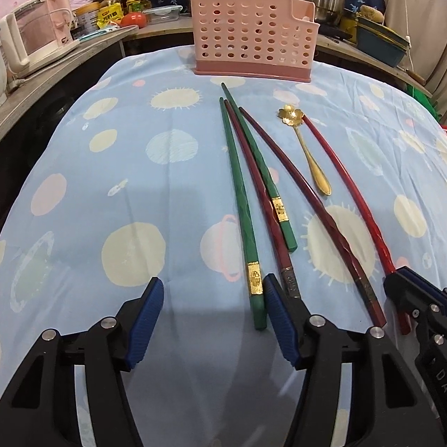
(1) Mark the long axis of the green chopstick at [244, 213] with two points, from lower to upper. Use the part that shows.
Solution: [260, 330] and [220, 97]
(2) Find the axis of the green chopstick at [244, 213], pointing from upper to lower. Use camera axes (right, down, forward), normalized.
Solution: x=0.09, y=0.87, z=-0.49
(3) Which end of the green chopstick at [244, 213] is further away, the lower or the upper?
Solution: upper
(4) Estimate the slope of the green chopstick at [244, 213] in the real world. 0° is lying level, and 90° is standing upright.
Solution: 0°
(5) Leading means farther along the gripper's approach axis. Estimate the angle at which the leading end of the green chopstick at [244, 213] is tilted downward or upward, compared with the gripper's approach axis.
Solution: up by 45°
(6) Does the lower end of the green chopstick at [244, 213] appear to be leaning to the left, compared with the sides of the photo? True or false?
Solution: false
